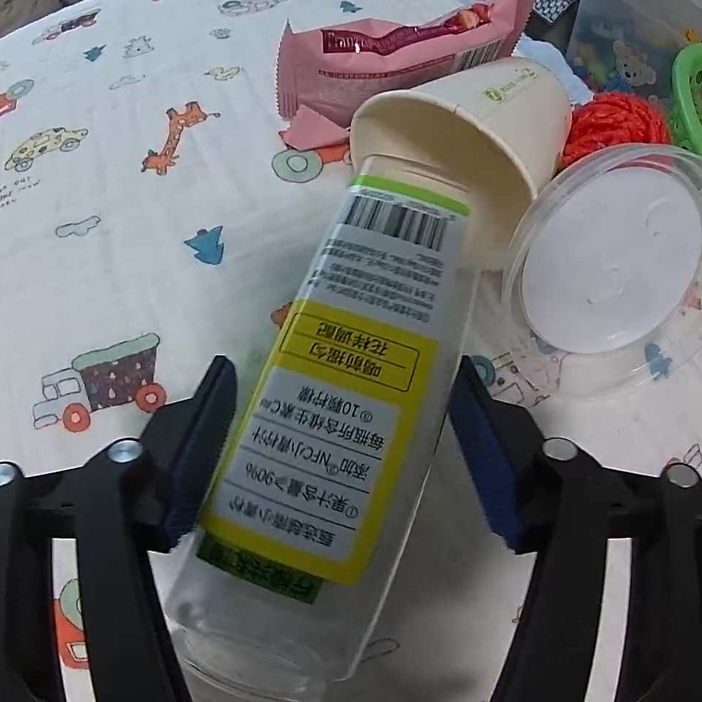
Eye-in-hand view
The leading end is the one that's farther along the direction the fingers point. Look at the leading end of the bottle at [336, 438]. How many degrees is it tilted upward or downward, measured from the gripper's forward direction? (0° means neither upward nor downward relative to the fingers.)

Upward by 41°

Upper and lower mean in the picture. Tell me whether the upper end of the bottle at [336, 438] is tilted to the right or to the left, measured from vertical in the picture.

To the right

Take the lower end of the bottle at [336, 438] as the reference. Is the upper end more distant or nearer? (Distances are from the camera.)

More distant

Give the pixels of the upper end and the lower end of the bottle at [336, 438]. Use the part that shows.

[431, 168] and [226, 692]

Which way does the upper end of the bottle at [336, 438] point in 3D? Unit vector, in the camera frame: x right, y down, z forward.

[0.33, -0.88, 0.35]

